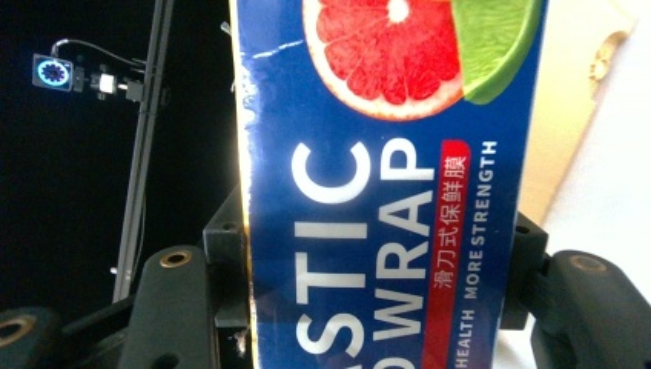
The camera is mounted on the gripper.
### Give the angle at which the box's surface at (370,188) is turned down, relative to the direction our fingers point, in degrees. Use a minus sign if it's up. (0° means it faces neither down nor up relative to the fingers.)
-2

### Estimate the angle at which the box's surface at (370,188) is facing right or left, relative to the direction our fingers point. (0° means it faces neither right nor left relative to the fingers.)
2° left

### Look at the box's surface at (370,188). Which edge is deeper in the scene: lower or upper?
lower

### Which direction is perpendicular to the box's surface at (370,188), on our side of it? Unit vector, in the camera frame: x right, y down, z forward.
[-0.03, 0.27, -0.96]

